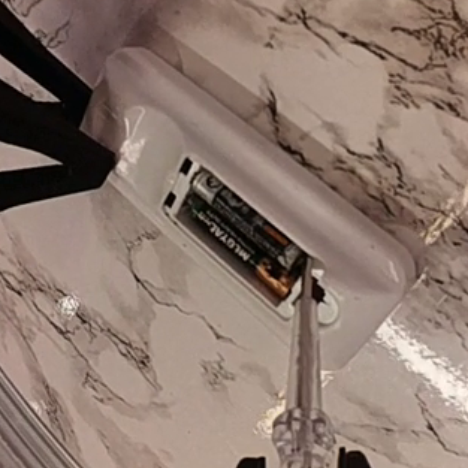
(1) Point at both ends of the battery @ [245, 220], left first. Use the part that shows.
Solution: [194, 177] and [296, 262]
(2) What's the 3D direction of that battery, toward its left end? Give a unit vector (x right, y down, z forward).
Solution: (-0.74, -0.63, 0.22)
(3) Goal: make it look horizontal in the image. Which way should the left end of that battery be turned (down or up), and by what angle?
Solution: Turn it down by 40 degrees
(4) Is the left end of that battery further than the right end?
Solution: Yes
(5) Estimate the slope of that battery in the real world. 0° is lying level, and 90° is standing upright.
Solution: 5 degrees
